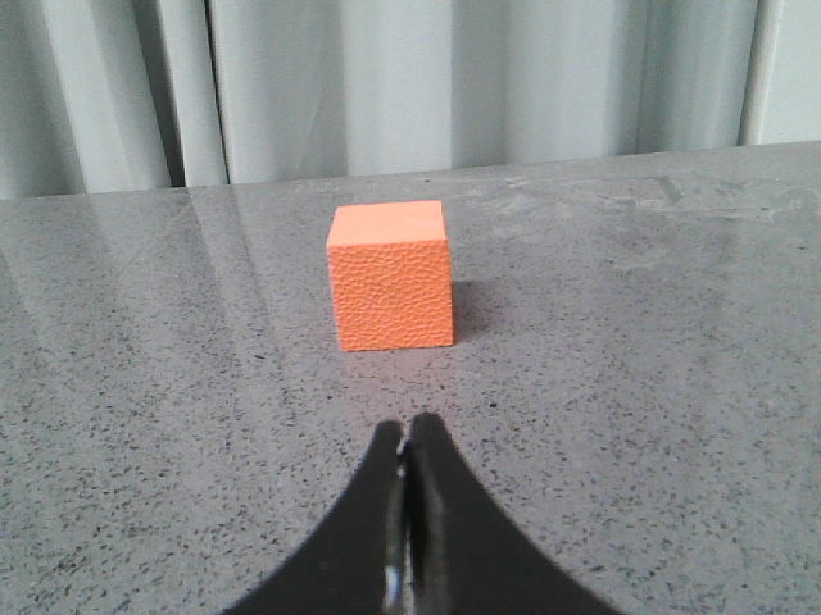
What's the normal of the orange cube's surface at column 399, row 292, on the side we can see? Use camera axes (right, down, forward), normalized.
x=0.01, y=0.46, z=-0.89
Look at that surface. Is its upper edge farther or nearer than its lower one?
Nearer
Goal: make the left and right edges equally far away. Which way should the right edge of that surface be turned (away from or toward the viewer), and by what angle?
0°
